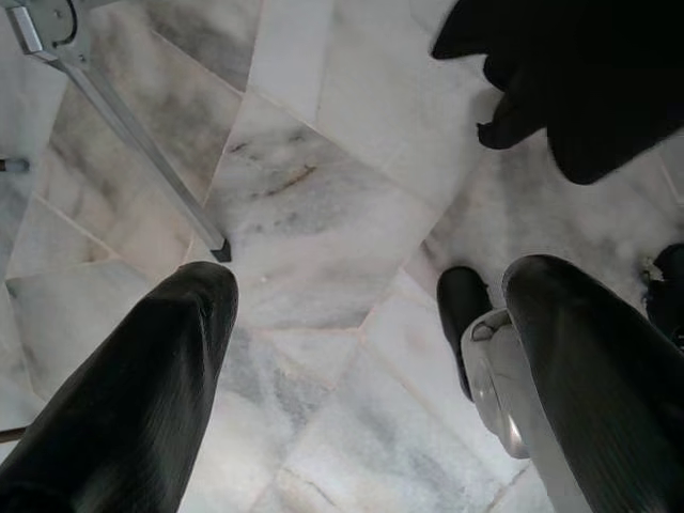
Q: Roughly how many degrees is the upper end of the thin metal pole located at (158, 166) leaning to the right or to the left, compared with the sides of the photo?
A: 38 degrees left
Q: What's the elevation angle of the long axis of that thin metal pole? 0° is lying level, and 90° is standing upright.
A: 59 degrees
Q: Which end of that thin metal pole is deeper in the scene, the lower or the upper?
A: Lower
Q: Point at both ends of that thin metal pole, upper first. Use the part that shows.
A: (69, 52) and (231, 259)
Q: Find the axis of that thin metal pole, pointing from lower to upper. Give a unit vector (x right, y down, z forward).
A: x=-0.16, y=-0.49, z=-0.86
